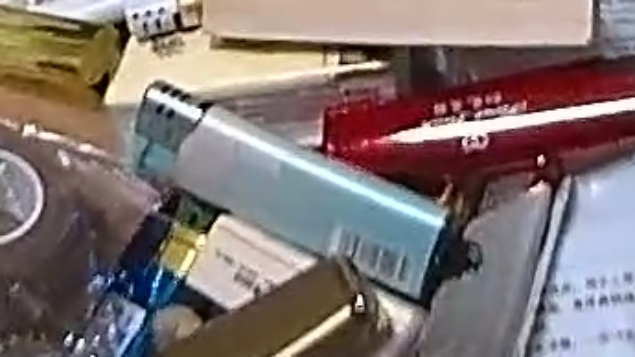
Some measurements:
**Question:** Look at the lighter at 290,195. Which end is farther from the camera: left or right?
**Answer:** the left end

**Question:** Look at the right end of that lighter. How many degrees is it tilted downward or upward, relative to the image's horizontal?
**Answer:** 25° downward

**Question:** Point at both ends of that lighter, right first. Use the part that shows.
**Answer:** 452,267 and 131,115

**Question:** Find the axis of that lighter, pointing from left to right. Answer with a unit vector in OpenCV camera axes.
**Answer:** [0.85, 0.41, -0.32]

